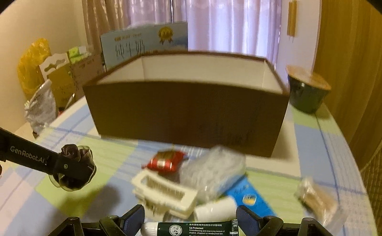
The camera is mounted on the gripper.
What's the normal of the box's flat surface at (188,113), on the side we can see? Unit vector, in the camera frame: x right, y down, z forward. (-0.24, 0.52, -0.82)
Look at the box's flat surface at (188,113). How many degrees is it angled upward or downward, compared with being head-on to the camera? 31° down
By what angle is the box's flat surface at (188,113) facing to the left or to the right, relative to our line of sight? 17° left
